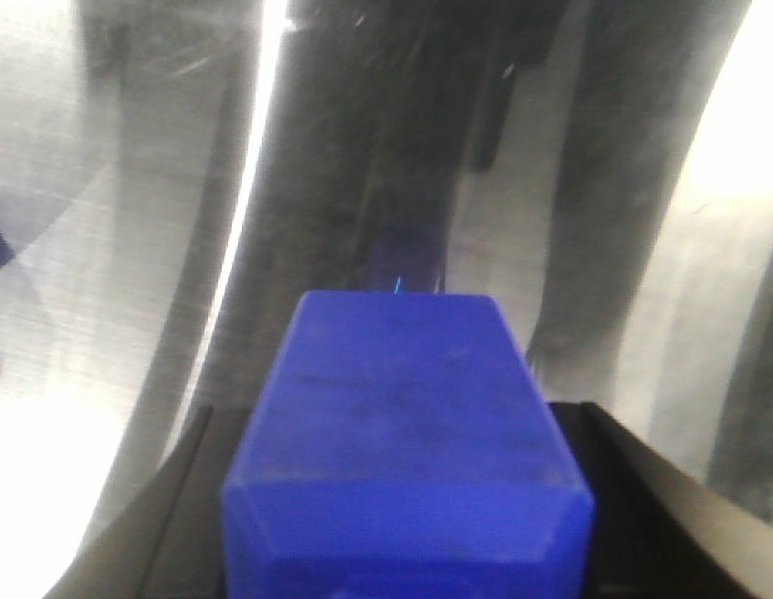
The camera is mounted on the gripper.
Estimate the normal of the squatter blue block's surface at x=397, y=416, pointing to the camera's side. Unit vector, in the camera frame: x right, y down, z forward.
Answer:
(0.02, -0.94, -0.33)
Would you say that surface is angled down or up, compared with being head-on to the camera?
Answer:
Up
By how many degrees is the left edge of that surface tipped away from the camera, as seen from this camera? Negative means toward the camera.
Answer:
-3
